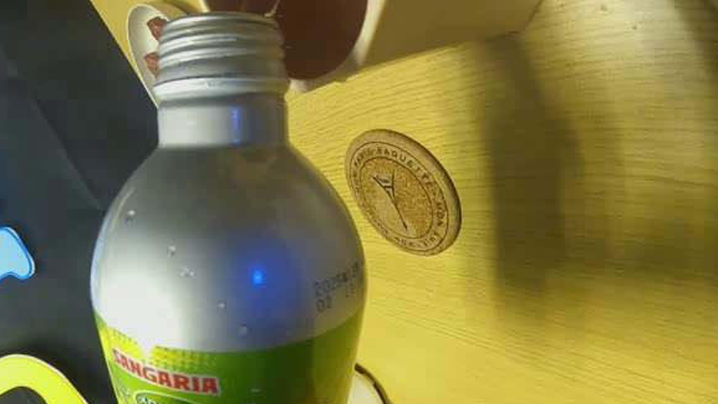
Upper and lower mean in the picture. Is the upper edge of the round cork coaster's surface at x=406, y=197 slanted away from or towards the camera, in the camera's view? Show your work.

Normal (right, down, forward): [-0.70, 0.47, -0.55]
Result: towards the camera

